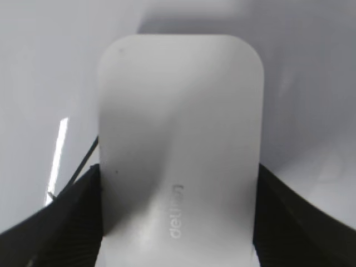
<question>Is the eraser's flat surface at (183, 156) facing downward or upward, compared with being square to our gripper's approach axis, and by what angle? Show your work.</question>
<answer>Normal (right, down, forward): [-0.04, 0.19, -0.98]
Fingers: [-0.02, -0.45, 0.89]
Result: 16 deg up</answer>
